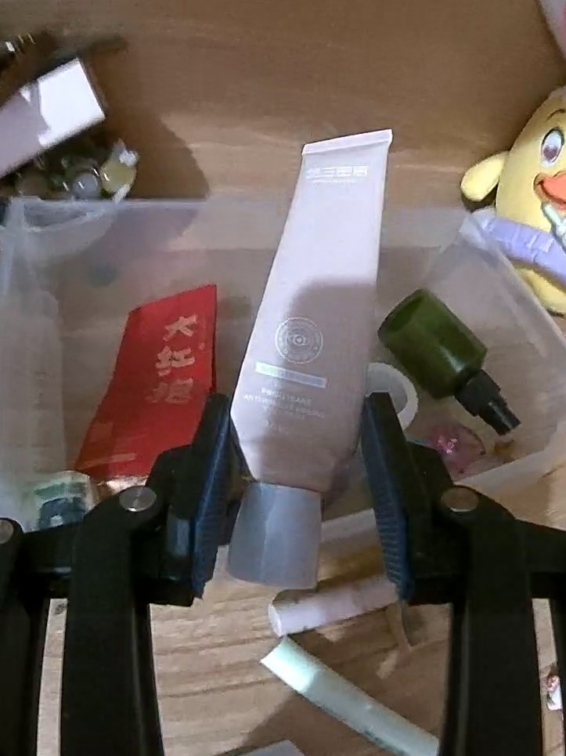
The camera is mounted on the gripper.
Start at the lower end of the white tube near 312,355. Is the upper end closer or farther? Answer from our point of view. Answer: farther
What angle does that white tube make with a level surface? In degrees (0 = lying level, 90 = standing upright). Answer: 12 degrees
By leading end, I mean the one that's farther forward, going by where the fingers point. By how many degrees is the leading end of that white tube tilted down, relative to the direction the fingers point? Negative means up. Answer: -38
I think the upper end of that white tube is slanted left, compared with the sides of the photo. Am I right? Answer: no
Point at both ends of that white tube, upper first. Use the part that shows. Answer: 348,123 and 272,585
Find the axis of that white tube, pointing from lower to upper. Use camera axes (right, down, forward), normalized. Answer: x=0.17, y=-0.89, z=0.42
